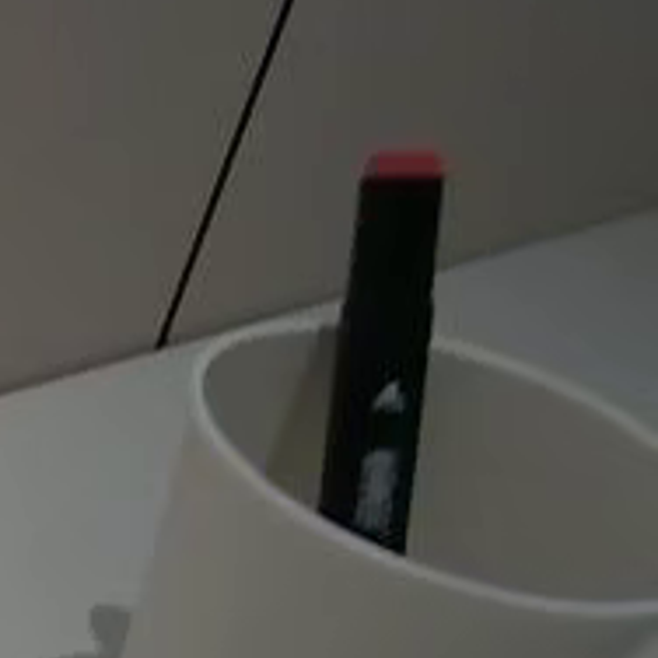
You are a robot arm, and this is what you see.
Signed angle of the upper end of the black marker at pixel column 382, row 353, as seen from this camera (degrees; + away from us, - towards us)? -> 1
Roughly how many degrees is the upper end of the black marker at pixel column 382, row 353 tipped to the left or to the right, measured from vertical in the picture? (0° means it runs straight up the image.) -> 7° right
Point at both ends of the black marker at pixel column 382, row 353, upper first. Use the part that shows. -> column 405, row 151 and column 360, row 547
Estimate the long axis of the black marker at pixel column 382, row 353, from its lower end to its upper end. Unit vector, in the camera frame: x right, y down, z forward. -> x=0.07, y=-1.00, z=0.03
